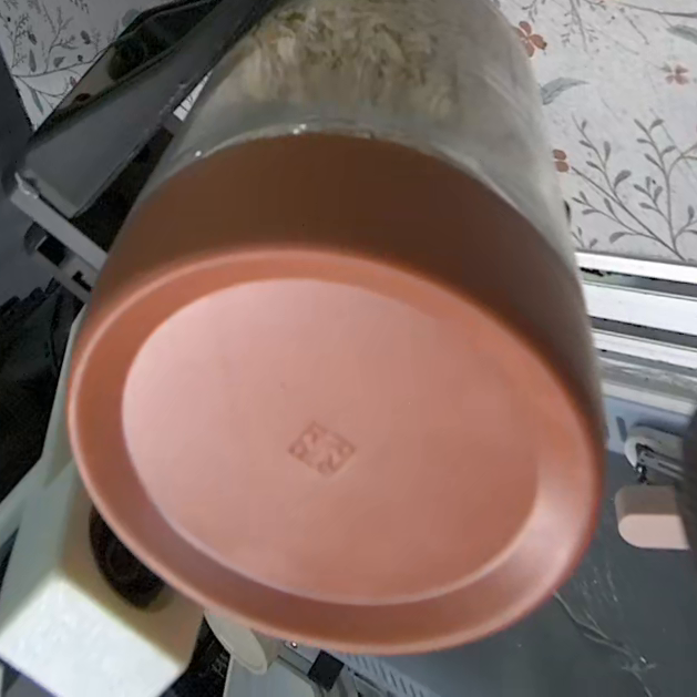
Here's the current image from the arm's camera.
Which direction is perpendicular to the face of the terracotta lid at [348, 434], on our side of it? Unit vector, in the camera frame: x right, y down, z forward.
[-0.14, 0.71, -0.70]
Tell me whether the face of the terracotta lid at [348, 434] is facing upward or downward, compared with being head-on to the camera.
down
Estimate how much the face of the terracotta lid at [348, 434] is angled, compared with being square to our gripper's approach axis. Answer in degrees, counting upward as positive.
3
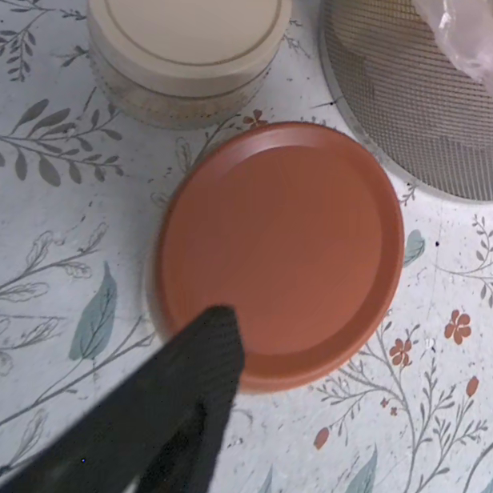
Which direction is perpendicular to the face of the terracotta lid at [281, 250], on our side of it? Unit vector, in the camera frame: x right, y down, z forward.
[0.14, -0.14, -0.98]
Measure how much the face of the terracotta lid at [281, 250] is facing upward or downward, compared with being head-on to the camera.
up by 8°
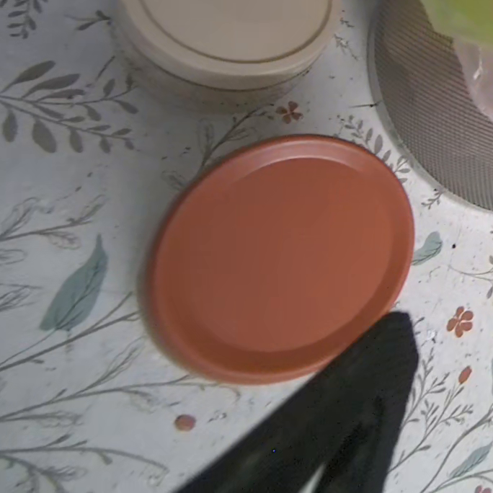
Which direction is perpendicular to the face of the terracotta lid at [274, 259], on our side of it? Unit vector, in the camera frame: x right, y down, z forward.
[0.14, -0.01, -0.99]
